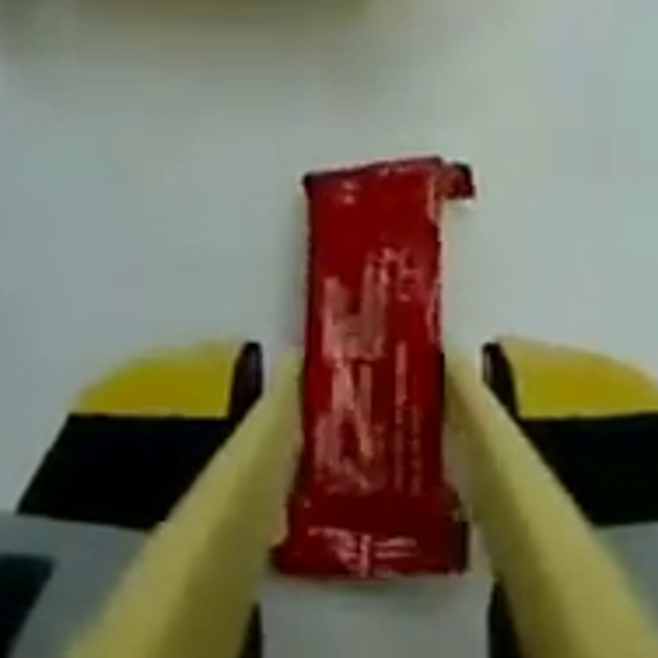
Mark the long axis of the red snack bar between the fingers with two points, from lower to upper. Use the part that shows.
(370, 579) and (376, 157)

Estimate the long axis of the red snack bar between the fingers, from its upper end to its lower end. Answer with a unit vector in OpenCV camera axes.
x=-0.04, y=0.98, z=-0.19

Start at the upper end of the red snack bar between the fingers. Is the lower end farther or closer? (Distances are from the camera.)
Closer.

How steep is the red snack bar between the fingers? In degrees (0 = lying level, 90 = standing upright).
7 degrees.

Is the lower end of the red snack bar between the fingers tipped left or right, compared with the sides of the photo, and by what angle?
1 degree left.

